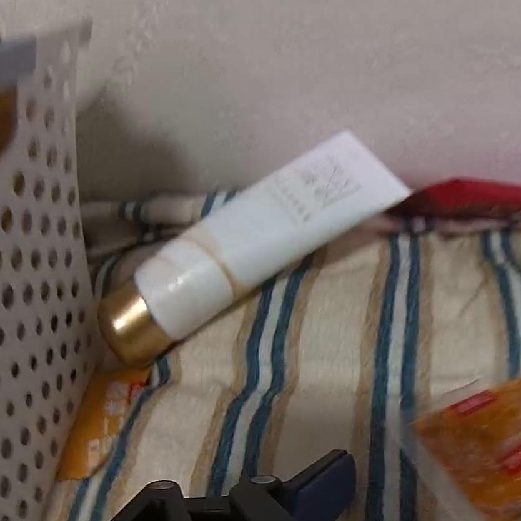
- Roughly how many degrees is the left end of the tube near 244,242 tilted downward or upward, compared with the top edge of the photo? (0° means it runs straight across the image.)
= 35 deg downward
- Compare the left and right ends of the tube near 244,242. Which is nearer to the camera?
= The left end
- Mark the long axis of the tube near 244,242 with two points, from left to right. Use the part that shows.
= 112,348 and 389,152
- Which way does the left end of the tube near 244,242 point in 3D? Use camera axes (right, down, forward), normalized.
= x=-0.82, y=0.56, z=-0.15
